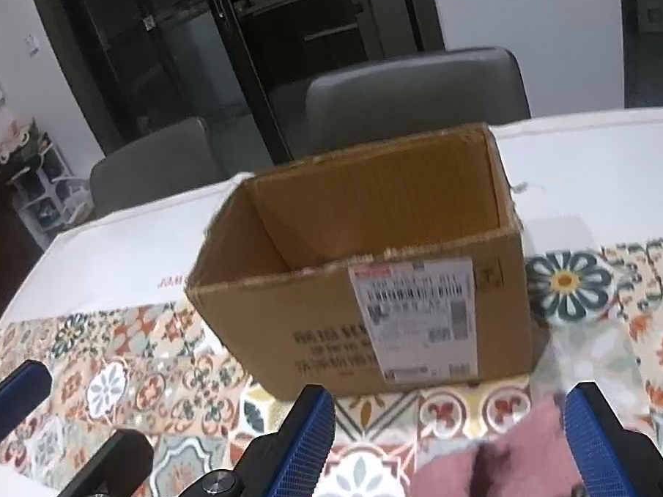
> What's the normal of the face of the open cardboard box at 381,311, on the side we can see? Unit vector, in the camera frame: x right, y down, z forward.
[-0.15, 0.66, -0.73]
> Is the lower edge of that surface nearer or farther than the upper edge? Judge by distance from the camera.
farther
